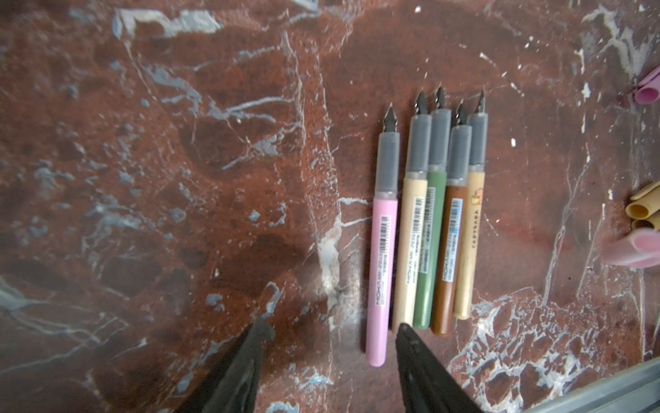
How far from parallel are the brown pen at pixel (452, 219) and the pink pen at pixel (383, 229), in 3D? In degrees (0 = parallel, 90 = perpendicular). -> 3 deg.
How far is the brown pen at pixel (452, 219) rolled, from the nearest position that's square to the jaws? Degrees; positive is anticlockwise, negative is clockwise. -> -7
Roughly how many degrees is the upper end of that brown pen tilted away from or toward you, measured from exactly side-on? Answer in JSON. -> {"direction": "toward", "degrees": 1}
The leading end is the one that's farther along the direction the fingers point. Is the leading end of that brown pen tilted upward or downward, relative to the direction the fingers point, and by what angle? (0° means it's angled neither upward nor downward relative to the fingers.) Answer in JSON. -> {"direction": "up", "degrees": 65}
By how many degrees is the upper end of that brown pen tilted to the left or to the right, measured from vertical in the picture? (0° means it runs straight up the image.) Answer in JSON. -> {"direction": "right", "degrees": 6}
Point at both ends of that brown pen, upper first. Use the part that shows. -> (464, 103) and (439, 335)
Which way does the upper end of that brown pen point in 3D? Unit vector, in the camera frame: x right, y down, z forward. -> (0.10, -0.99, -0.02)
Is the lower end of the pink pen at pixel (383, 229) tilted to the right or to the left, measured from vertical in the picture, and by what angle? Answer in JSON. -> {"direction": "left", "degrees": 4}
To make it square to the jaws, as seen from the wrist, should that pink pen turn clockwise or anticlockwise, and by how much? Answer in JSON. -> {"turn": "anticlockwise", "degrees": 4}
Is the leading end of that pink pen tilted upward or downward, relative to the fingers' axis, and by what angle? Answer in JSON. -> {"direction": "up", "degrees": 66}
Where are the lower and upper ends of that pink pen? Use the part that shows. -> (374, 366) and (391, 104)
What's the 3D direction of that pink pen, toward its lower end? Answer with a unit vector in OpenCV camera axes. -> (-0.06, 1.00, 0.04)
